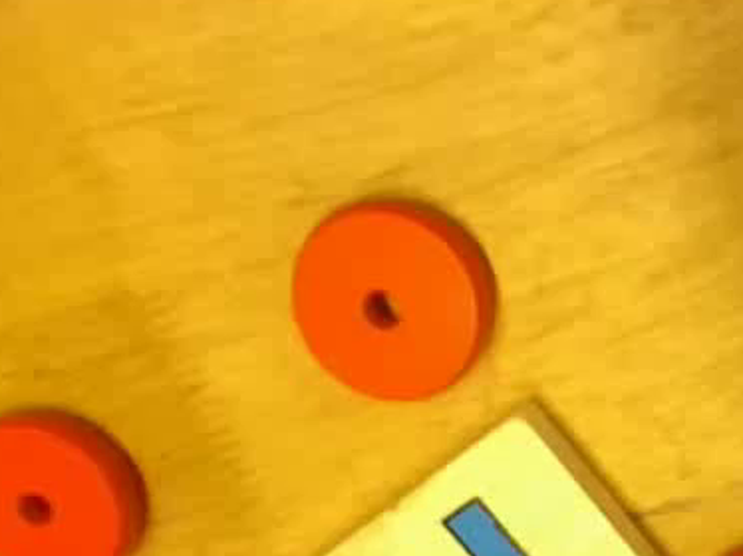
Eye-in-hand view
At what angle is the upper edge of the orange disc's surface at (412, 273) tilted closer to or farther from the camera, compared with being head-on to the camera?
closer to the camera by 14°
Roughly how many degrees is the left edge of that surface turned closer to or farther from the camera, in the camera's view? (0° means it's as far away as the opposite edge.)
farther from the camera by 16°
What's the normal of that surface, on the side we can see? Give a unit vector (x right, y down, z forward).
[-0.28, 0.24, -0.93]
